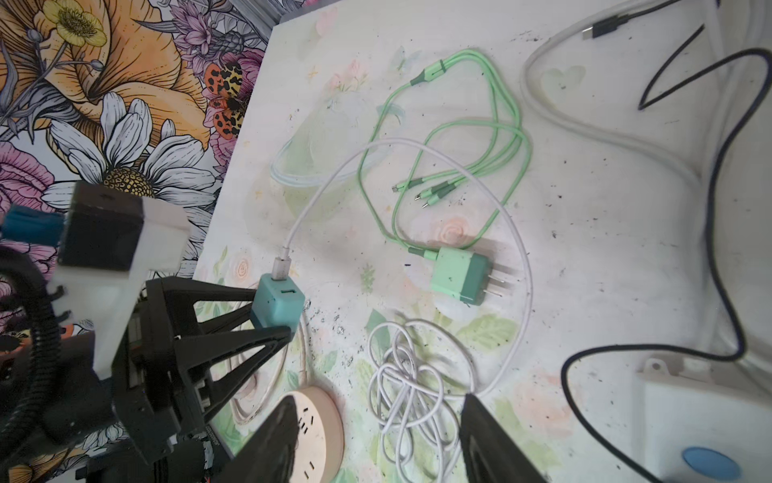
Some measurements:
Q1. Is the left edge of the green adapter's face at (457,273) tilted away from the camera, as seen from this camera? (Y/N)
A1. Y

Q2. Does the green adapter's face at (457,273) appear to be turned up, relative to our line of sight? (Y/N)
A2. Y

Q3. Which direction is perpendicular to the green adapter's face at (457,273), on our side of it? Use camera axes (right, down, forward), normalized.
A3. x=-0.55, y=-0.24, z=-0.80

